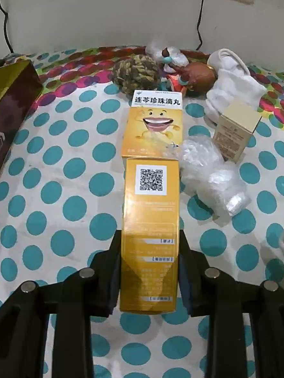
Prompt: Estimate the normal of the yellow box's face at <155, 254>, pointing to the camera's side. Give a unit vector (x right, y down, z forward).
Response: x=-0.02, y=-0.24, z=-0.97

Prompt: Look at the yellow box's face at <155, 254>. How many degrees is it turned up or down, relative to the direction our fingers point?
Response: 31 degrees up.

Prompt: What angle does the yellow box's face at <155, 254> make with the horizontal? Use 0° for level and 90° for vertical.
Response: 8 degrees.

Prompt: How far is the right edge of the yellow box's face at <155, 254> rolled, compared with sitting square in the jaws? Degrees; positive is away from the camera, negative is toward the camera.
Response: 0

